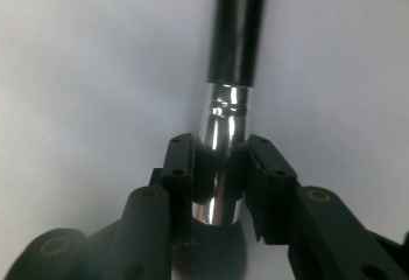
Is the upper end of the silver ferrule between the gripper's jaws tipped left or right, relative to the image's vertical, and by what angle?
1 degree right

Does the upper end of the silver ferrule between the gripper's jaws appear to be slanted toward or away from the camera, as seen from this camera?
toward the camera

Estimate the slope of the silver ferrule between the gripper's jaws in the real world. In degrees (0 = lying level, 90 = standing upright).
1 degree

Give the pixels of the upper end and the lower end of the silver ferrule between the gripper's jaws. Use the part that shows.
column 225, row 84 and column 222, row 224

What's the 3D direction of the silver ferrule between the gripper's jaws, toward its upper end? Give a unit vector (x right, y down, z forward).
[0.00, -0.96, -0.27]

